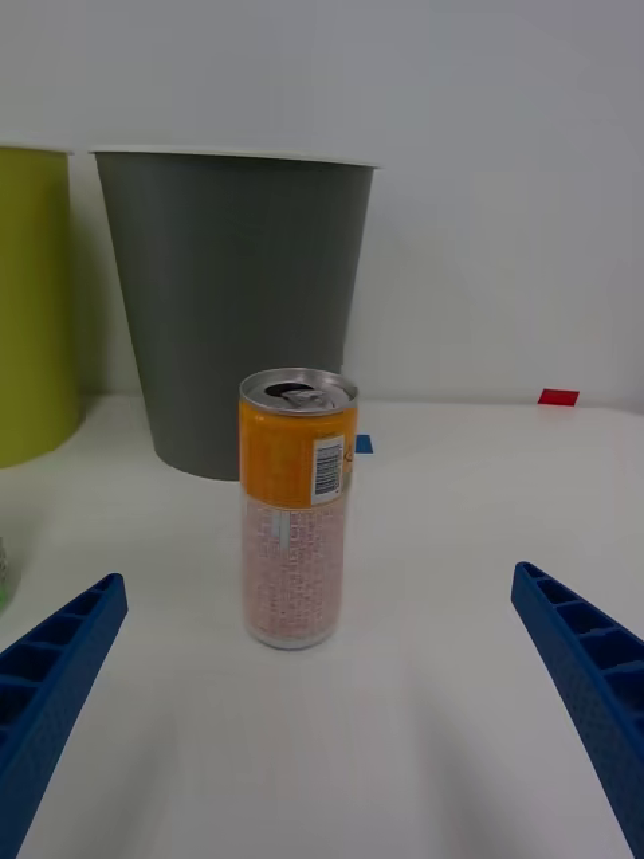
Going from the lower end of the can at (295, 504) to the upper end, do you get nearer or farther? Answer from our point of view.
Nearer.
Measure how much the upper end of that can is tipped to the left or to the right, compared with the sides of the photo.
3° right.
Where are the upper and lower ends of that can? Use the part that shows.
(302, 368) and (288, 648)
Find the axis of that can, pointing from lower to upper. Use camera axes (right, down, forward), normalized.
(0.06, -0.90, -0.42)
